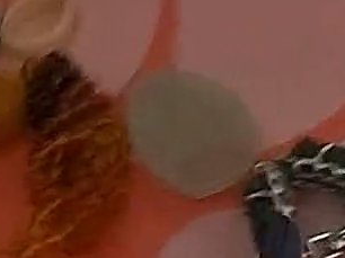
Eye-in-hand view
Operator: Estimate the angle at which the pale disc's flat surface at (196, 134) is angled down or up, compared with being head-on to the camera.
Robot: Up by 36 degrees
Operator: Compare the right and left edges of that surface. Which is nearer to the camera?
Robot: Right
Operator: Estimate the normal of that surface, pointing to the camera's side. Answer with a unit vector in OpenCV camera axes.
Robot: x=-0.24, y=-0.58, z=-0.78
